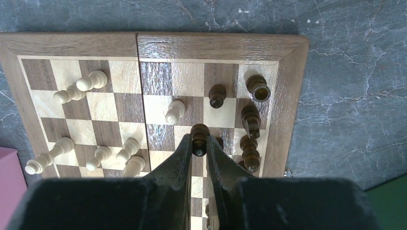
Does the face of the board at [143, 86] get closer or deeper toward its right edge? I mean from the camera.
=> closer
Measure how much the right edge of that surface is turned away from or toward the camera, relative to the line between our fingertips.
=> 7° toward
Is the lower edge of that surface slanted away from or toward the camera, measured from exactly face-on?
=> away
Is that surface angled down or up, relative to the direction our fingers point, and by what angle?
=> 28° up
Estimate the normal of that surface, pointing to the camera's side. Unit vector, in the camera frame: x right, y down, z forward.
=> [-0.10, 0.38, -0.92]
